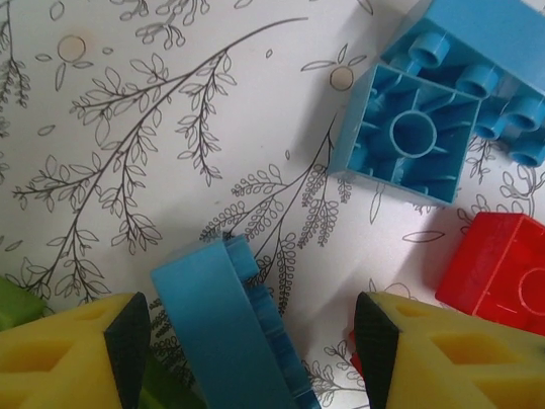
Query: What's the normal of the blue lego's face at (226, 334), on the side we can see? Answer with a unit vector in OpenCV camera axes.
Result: (0.06, 0.03, -1.00)
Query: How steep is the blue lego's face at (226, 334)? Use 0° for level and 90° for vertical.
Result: 3°.
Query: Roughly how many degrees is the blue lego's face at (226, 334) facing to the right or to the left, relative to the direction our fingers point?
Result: 0°.
